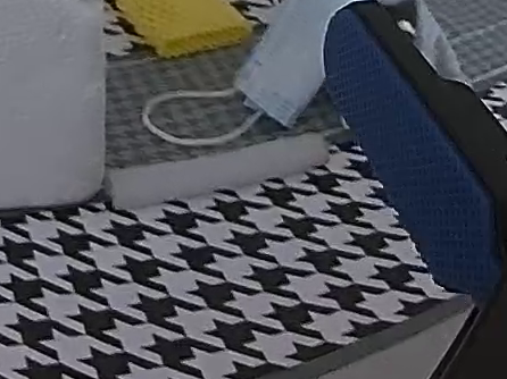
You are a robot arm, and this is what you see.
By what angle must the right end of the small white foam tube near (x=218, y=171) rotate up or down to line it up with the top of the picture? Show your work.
Ends: right (x=327, y=144); left (x=107, y=191)
Result: turn it 12° down
